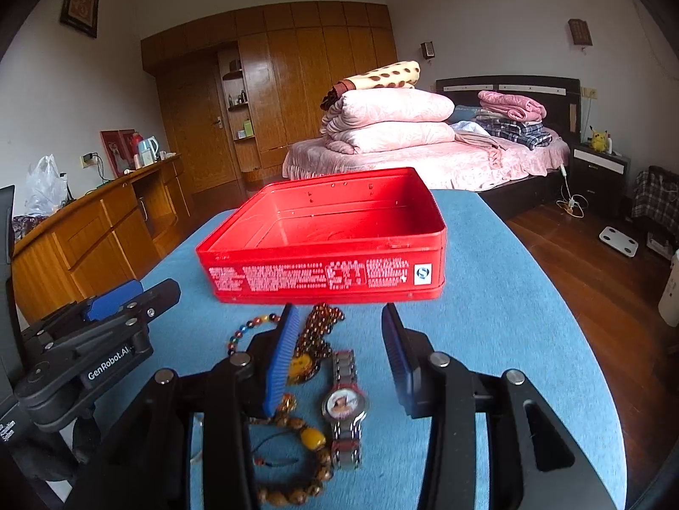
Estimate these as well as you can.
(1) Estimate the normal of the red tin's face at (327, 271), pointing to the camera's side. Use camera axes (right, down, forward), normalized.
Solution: (-0.13, 0.53, -0.84)
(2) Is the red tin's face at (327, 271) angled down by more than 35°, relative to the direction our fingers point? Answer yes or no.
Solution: no
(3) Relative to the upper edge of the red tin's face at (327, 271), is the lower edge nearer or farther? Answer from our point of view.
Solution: farther
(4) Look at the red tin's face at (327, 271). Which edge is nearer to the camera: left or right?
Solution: right
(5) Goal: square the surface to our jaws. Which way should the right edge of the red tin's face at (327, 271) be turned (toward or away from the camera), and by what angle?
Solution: turn it away from the camera by 8°
